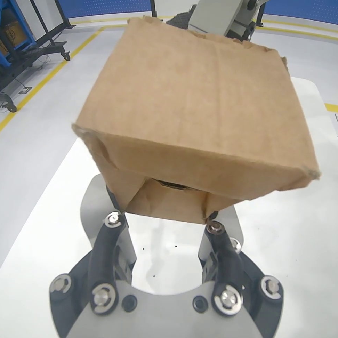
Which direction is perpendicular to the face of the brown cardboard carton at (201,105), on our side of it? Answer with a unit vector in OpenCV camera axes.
(0.10, -0.51, -0.85)
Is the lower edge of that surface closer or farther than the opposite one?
closer
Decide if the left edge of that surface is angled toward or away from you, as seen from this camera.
toward
